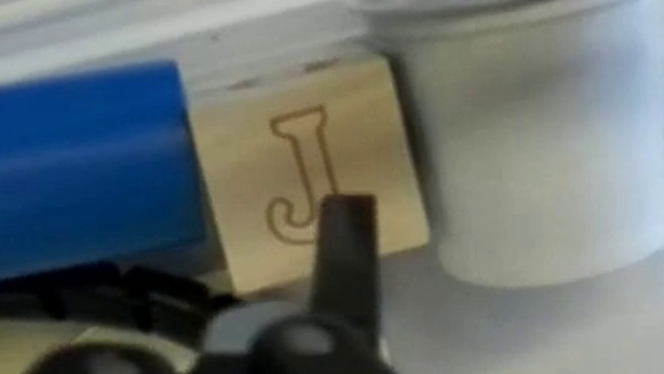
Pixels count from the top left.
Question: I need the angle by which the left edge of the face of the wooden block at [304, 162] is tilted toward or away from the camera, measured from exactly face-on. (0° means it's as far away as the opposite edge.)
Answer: Toward by 13°.

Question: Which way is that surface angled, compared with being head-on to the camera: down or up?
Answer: Down.

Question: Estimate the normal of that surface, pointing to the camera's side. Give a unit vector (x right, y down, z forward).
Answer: (0.24, 0.28, -0.93)

